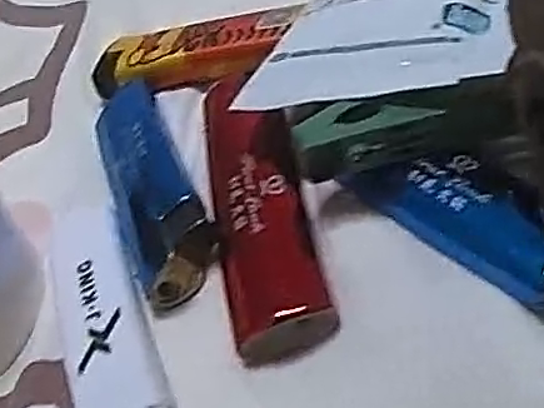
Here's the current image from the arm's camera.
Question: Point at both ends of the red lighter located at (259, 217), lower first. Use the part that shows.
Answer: (296, 353) and (232, 78)

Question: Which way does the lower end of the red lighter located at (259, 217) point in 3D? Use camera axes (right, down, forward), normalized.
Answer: [0.18, 0.69, -0.70]

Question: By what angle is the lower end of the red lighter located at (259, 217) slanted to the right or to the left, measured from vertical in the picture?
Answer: Right by 13°

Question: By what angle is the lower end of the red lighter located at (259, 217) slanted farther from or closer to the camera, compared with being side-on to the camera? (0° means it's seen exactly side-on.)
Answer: Closer by 46°

